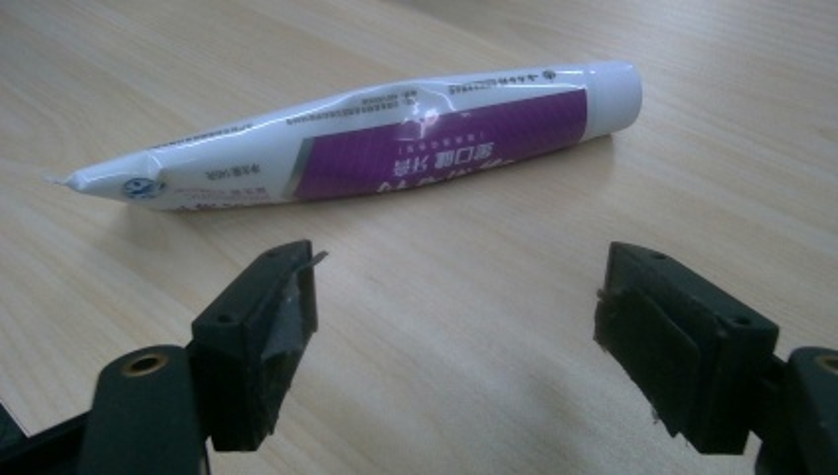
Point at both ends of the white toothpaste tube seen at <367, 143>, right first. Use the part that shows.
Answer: <641, 90> and <68, 203>
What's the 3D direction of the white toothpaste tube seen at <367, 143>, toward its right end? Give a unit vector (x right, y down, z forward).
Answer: (0.96, -0.22, 0.14)
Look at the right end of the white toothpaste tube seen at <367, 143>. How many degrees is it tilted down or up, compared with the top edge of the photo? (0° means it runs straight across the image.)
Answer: up by 11°
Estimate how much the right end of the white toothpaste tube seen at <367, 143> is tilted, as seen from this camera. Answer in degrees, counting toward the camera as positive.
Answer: -6
